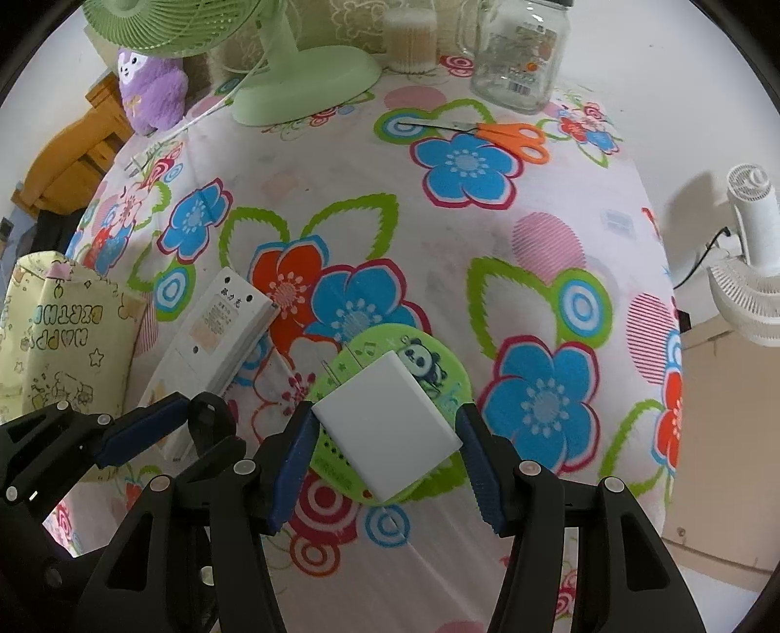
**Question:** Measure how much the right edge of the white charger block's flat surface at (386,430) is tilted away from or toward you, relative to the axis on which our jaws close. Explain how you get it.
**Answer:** Normal (right, down, forward): [-0.08, -0.32, -0.95]
Line between the fingertips: [1.00, 0.00, 0.01]
Result: toward me by 5 degrees

